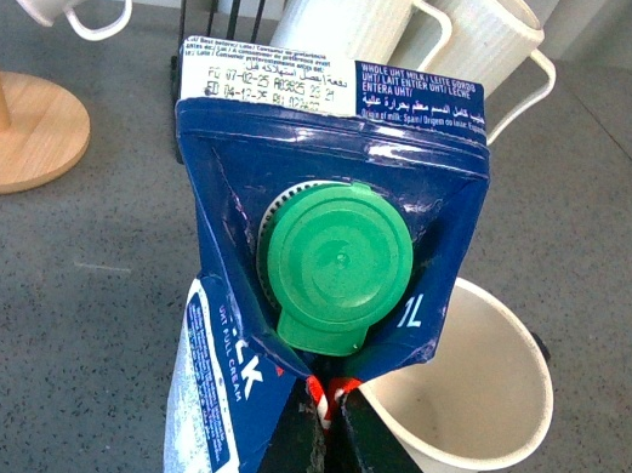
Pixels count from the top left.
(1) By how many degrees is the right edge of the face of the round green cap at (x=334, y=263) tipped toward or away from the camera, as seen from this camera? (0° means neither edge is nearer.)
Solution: away by 14 degrees
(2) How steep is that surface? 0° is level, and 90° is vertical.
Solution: 40 degrees
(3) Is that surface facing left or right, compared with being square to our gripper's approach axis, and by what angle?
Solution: right by 6 degrees
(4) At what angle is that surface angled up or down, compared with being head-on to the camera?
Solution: 0 degrees
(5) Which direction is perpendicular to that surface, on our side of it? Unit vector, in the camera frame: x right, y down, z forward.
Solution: x=0.20, y=-0.05, z=-0.98
